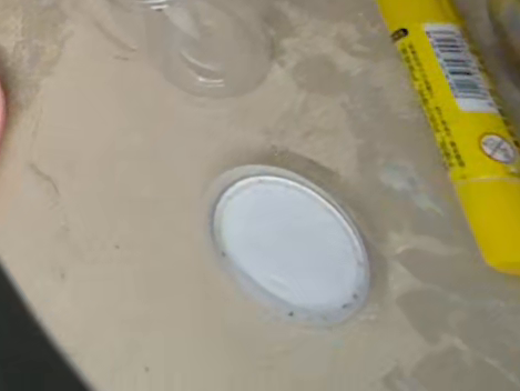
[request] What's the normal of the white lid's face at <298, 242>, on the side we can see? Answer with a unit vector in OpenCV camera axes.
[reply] (-0.15, -0.21, -0.97)
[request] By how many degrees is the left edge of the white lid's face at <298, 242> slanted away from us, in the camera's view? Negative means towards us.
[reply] 7
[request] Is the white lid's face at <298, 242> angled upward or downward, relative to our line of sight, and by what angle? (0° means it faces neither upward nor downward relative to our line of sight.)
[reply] upward by 10°
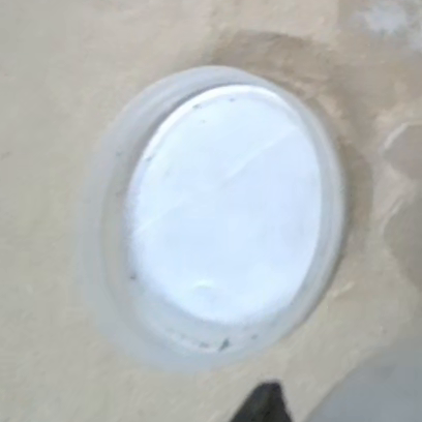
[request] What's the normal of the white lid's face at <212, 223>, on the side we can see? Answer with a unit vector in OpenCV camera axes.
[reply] (-0.58, -0.07, -0.81)
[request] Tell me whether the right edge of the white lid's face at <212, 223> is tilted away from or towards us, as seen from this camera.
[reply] towards us
